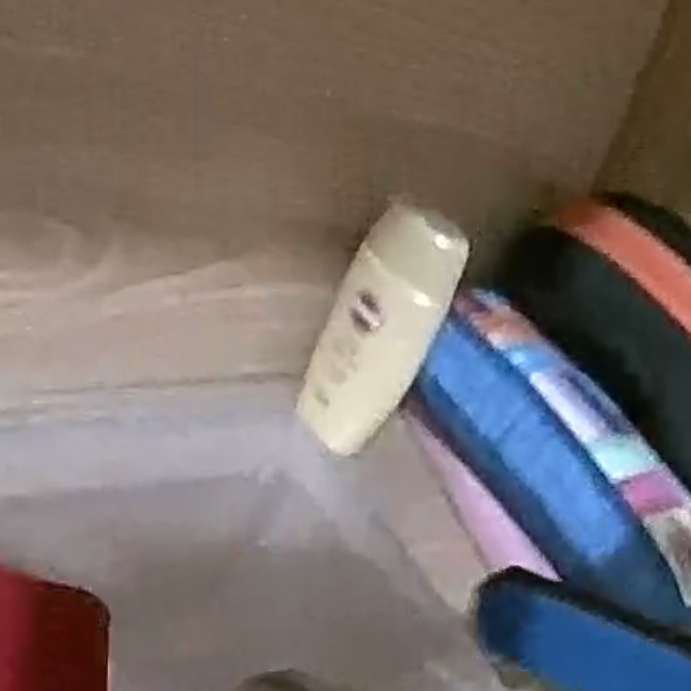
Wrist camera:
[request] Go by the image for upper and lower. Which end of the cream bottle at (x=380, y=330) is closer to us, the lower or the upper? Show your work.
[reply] Ends: upper (x=431, y=212); lower (x=325, y=447)
Axis, lower to upper (right, down, forward): (0.38, -0.83, -0.41)
Result: upper
